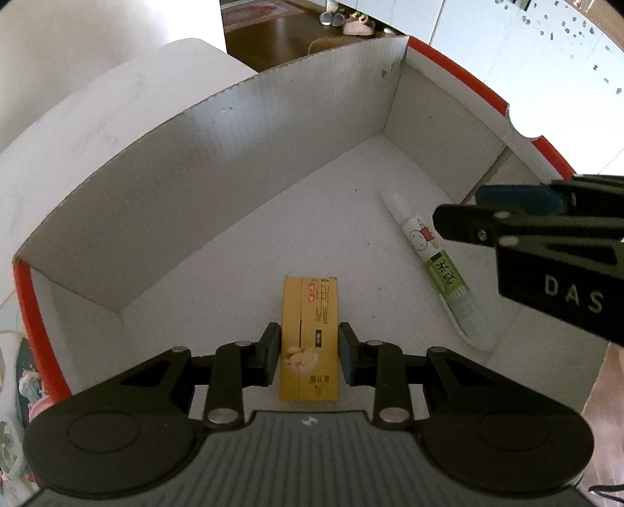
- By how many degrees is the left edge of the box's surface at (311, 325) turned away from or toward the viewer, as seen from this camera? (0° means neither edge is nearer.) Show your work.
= Normal (right, down, forward): x=0.05, y=-0.49, z=-0.87
Result: toward the viewer by 3 degrees
